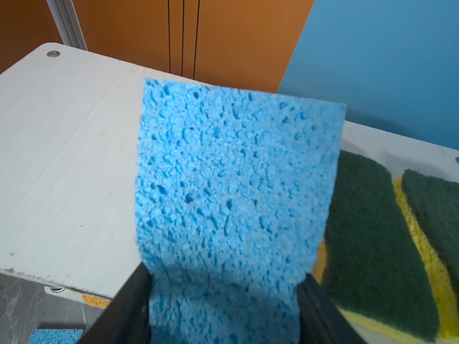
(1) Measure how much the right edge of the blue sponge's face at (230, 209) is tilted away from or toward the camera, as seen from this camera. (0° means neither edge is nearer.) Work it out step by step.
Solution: Normal (right, down, forward): [-0.09, 0.11, -0.99]
Result: toward by 5 degrees
